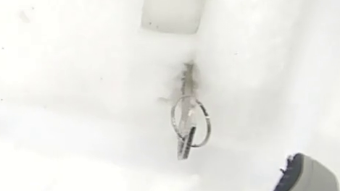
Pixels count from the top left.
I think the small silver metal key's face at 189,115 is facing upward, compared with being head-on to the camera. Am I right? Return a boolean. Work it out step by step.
Normal (right, down, forward): (-0.03, 0.25, -0.97)
Result: False
